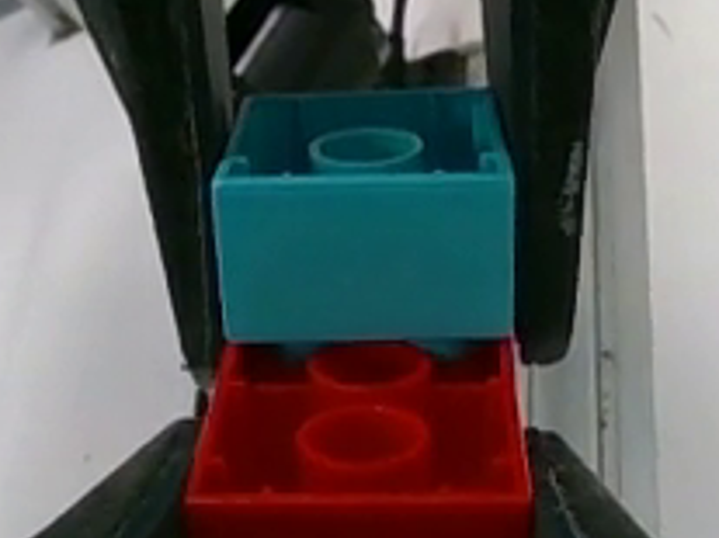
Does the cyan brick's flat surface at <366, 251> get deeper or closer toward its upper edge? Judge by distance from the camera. closer
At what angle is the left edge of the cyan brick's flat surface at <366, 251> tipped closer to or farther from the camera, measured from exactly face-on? farther from the camera by 3 degrees
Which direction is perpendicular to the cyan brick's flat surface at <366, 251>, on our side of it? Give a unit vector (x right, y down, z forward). x=-0.05, y=0.36, z=-0.93
